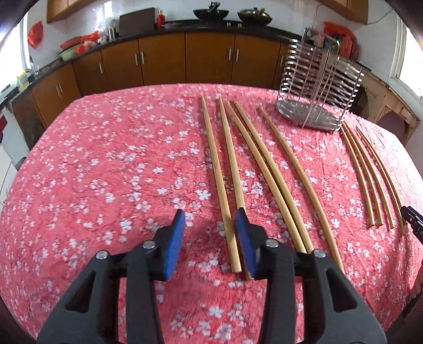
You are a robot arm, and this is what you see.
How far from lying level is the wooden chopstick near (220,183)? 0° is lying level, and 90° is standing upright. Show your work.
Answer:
Ends: lower (237,272); upper (201,93)
Axis, upper to lower (right, down, forward): x=0.13, y=0.78, z=-0.62
Up: x=0.05, y=-0.63, z=-0.78
Result: 0 degrees
